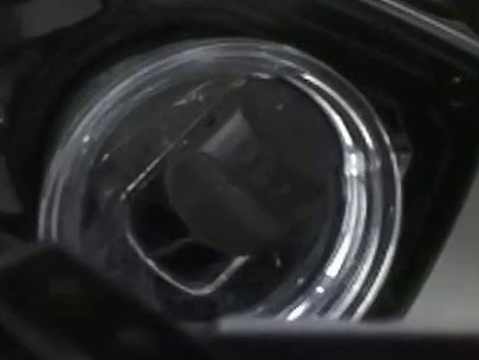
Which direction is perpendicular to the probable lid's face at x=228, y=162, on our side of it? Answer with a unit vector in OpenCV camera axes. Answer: (0.29, 0.45, -0.85)
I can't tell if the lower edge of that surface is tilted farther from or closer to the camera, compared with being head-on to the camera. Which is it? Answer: farther
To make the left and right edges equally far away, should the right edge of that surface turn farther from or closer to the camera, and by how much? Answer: turn it closer to the camera by 18 degrees
